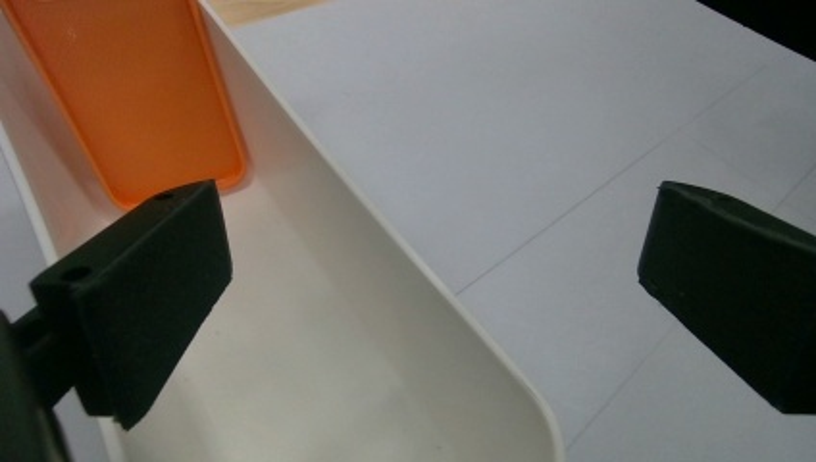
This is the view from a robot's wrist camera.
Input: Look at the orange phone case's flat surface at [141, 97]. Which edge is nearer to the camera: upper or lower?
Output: the upper edge
